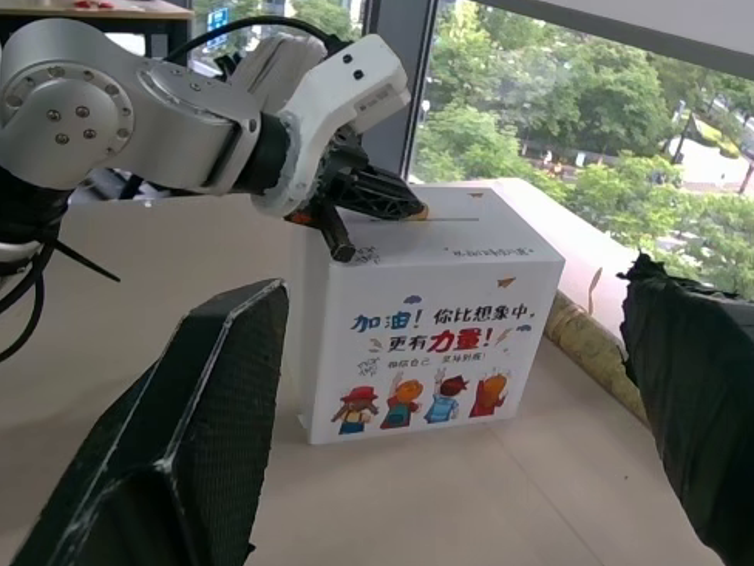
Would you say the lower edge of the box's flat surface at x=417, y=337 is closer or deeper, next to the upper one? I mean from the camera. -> Deeper
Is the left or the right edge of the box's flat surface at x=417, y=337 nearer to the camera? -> Left
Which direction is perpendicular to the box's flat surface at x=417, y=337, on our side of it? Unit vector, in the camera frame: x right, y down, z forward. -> x=0.26, y=0.44, z=-0.86
